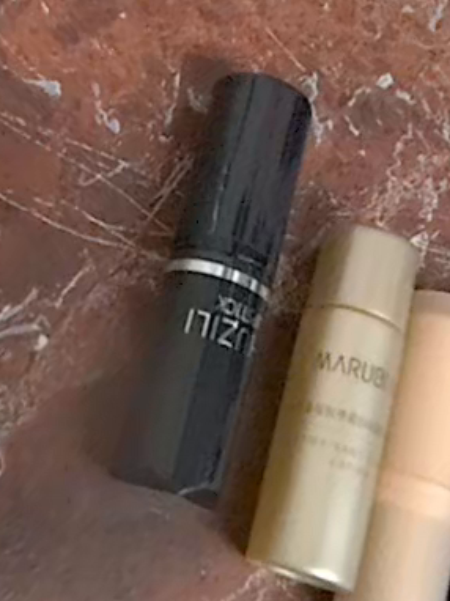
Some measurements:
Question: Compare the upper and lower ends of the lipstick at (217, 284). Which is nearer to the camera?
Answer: Lower.

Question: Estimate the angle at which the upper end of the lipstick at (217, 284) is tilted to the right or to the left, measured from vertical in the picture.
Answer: 14 degrees right.

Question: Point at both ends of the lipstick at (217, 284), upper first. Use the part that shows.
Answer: (270, 77) and (164, 492)

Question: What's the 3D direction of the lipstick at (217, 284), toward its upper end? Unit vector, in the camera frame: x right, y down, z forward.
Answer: (0.25, -0.93, 0.28)

